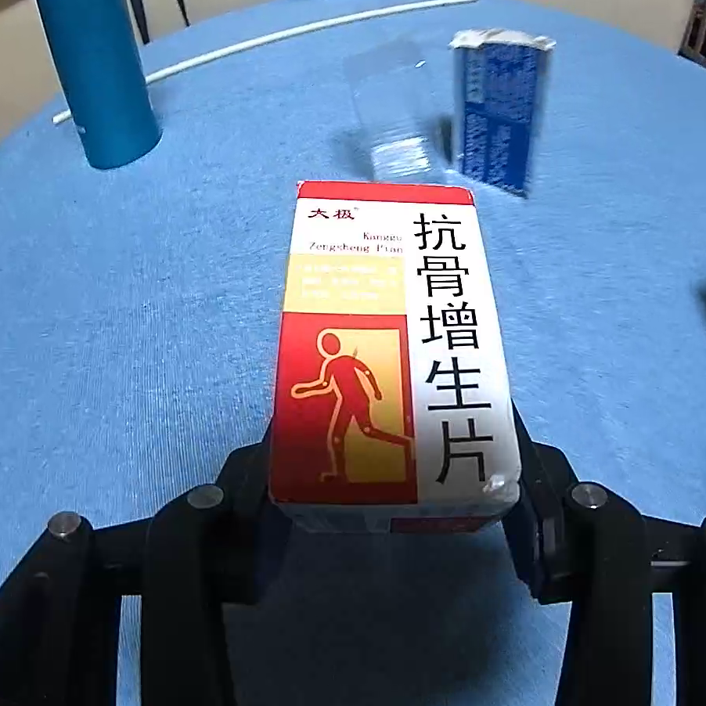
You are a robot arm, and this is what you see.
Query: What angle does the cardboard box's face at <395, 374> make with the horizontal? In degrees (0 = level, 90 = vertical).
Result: 6°.
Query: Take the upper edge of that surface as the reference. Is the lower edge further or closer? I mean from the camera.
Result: Closer.
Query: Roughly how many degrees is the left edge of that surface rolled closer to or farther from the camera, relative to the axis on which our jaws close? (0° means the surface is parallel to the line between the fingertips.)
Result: Closer to the camera by 4°.
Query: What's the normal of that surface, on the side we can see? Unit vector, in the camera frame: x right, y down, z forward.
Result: x=0.02, y=-0.48, z=-0.88
